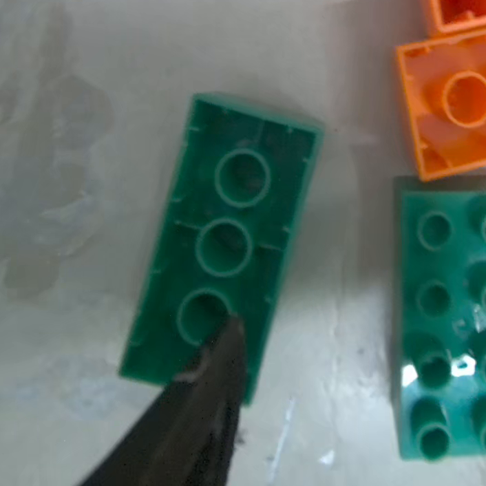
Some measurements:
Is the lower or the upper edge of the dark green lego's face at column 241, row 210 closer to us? Upper
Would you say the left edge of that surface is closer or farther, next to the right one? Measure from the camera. Farther
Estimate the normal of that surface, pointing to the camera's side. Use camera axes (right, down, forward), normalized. x=-0.19, y=0.31, z=-0.93
